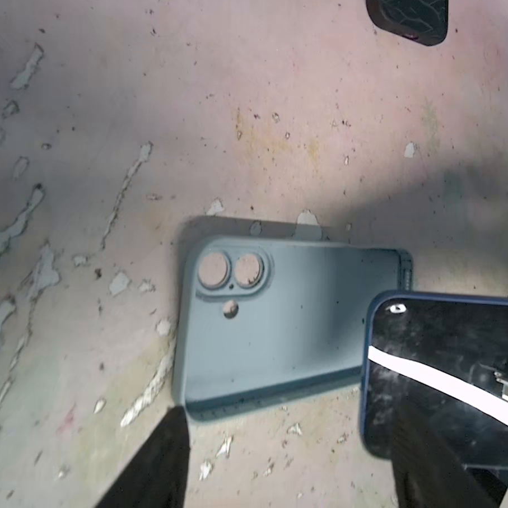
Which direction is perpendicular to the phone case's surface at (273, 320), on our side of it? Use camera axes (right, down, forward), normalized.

(0.52, 0.10, -0.85)

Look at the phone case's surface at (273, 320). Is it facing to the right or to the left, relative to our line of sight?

right

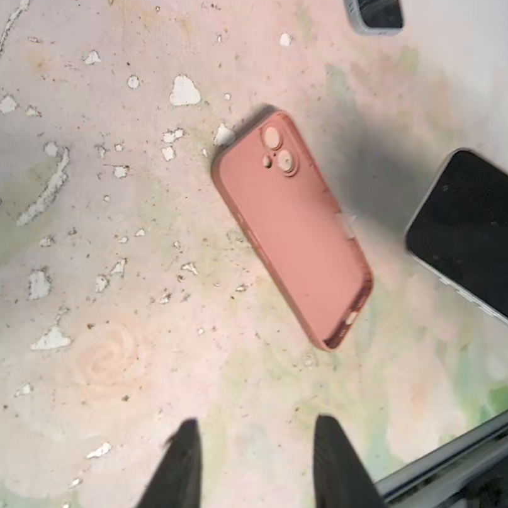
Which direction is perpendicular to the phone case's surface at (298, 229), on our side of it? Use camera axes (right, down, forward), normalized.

(0.61, -0.01, -0.79)

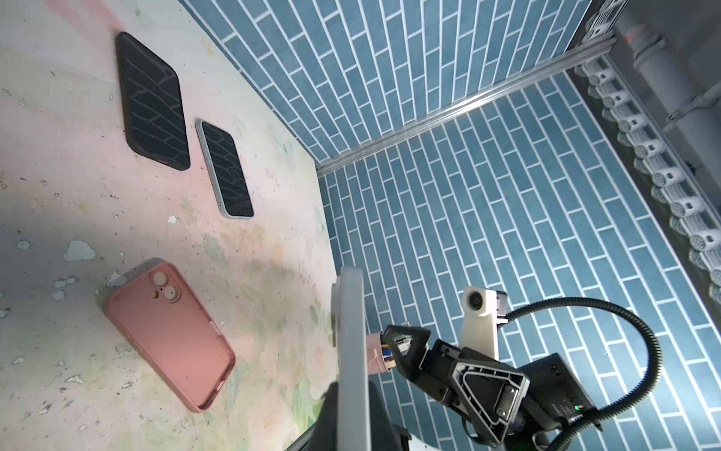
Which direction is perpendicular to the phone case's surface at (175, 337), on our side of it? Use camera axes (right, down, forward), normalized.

(0.94, -0.29, -0.19)

